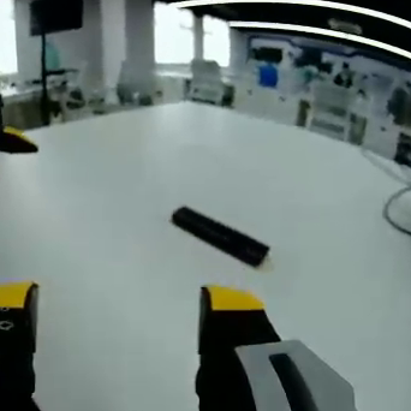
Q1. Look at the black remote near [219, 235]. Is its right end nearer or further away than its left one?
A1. Nearer

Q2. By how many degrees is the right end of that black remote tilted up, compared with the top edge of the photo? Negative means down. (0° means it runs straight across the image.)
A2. -27

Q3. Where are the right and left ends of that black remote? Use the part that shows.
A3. [264, 258] and [174, 212]

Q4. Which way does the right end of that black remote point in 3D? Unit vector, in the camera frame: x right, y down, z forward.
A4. [0.84, 0.39, -0.38]

